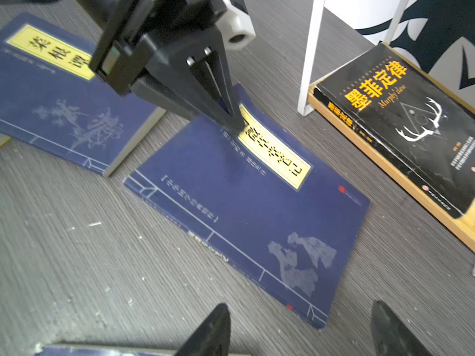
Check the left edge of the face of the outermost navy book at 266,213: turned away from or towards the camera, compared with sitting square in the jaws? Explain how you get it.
Normal (right, down, forward): [0.29, -0.38, -0.88]
Line between the fingertips: [0.96, -0.01, -0.27]
Result: towards the camera
